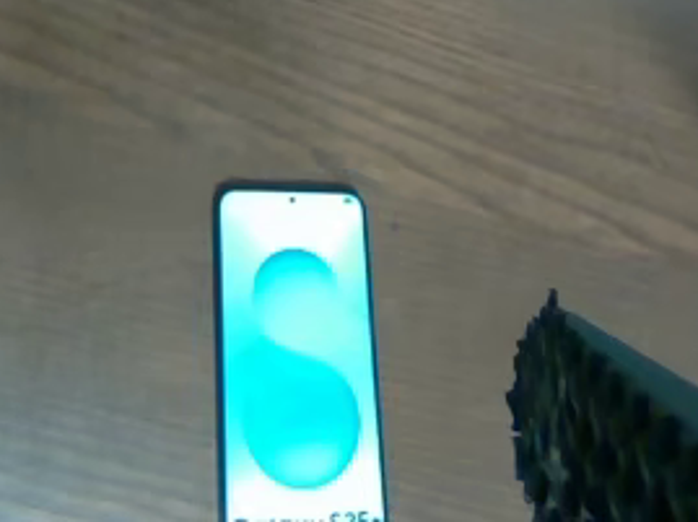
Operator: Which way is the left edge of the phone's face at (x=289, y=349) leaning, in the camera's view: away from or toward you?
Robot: Toward me.
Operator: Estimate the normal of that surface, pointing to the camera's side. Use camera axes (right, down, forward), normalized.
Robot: (0.40, -0.07, -0.91)
